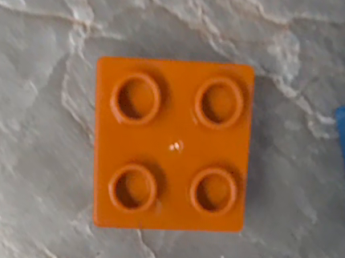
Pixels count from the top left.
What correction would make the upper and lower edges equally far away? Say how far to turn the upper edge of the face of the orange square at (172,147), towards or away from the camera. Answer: 0°
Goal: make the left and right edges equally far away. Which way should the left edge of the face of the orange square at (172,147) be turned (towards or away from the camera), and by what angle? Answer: turn it 10° away from the camera
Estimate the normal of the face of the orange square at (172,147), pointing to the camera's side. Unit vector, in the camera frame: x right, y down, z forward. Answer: [0.18, -0.03, -0.98]
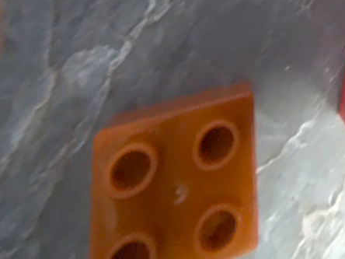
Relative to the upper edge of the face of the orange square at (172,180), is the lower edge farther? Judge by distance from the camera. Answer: yes
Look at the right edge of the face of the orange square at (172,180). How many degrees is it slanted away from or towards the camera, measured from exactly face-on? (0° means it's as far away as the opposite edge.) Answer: 5° towards
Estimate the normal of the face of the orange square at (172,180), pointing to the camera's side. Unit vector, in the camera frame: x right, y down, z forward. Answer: [-0.11, 0.09, -0.99]
